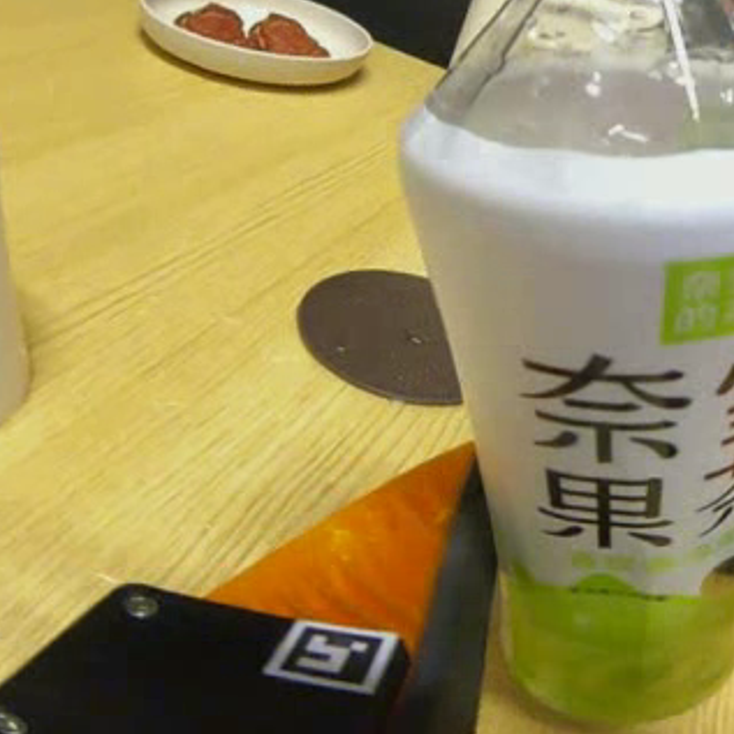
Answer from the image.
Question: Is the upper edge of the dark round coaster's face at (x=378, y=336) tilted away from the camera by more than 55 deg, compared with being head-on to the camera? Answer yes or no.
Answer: No.

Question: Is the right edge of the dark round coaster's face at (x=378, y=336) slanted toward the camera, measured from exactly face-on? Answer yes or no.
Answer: No.

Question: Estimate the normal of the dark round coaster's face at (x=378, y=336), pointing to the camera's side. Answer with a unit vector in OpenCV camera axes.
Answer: x=0.18, y=-0.68, z=-0.71

